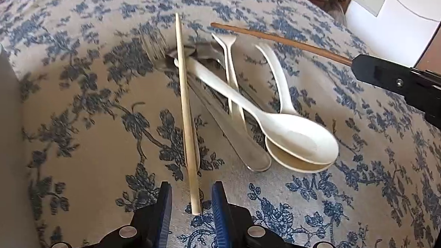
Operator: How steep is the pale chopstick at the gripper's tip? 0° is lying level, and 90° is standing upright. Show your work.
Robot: Ends: lower <196, 215>; upper <177, 13>
Axis, upper to lower (right, down, forward): [0.15, 0.85, -0.50]
Up: [0.19, -0.60, -0.78]
Result: 6°
